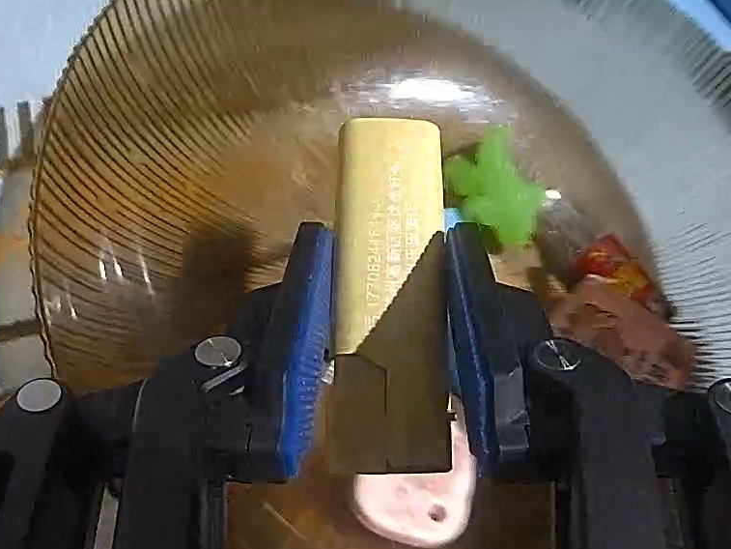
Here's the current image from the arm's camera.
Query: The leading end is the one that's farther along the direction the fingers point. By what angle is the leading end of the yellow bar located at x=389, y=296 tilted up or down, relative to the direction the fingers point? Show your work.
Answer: Ends: upper x=386, y=118; lower x=391, y=473
Axis, lower to upper (right, down, forward): x=0.00, y=-0.96, z=0.28
Fingers: x=0.02, y=-0.55, z=0.84
Result: up by 40°
